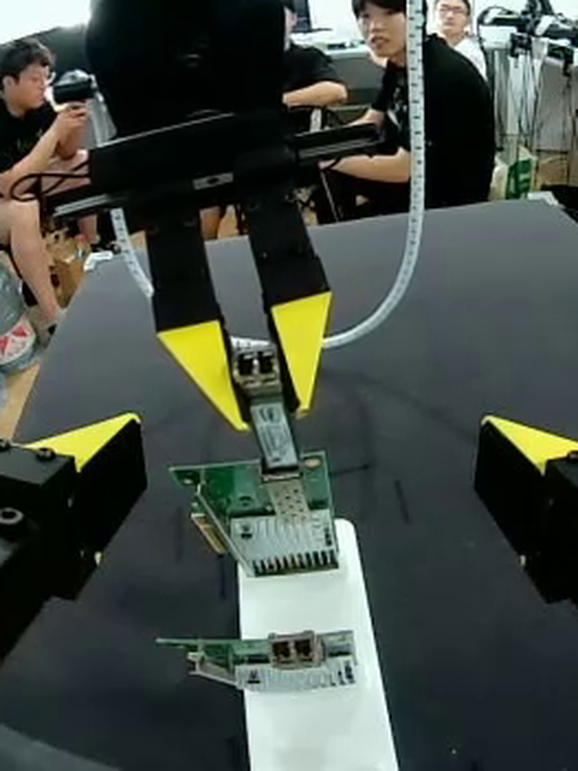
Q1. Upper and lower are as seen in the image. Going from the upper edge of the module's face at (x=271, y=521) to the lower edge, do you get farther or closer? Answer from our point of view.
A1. Farther

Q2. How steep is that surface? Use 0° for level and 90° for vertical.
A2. 89 deg

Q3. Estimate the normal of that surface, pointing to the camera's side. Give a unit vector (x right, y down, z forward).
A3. (0.09, 0.72, -0.69)

